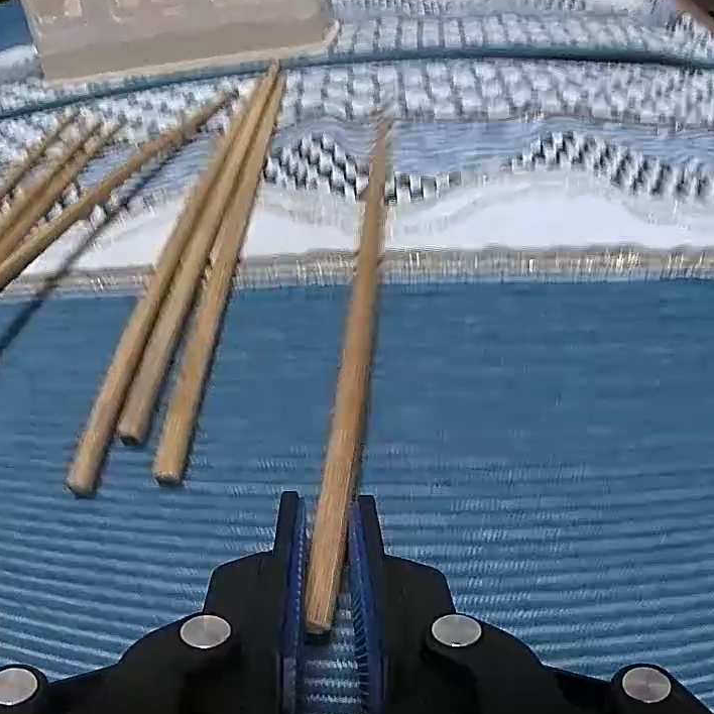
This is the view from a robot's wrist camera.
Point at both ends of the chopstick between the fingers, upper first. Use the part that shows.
(386, 116) and (315, 634)
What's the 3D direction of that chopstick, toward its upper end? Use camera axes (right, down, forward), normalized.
x=0.10, y=-0.72, z=0.68
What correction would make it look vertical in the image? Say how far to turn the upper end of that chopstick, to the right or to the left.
turn it 8° left
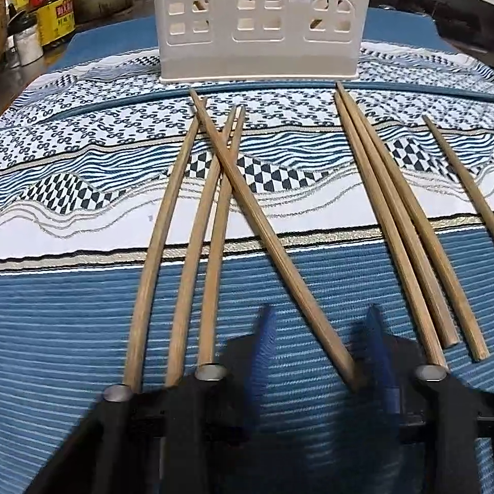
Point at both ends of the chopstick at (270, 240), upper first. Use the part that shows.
(190, 89) and (359, 387)
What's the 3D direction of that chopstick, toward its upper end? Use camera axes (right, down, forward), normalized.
x=-0.38, y=-0.75, z=0.55
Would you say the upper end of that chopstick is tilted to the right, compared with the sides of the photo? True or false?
false
